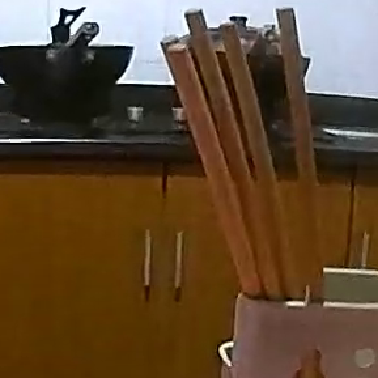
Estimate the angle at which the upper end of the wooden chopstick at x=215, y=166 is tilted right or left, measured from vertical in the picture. Left by 17°
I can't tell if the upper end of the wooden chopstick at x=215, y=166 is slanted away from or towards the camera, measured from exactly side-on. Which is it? Towards the camera
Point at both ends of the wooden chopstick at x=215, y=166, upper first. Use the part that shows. x=173, y=38 and x=253, y=297
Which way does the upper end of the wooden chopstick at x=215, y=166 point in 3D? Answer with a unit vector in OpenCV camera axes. x=-0.27, y=-0.83, z=-0.48
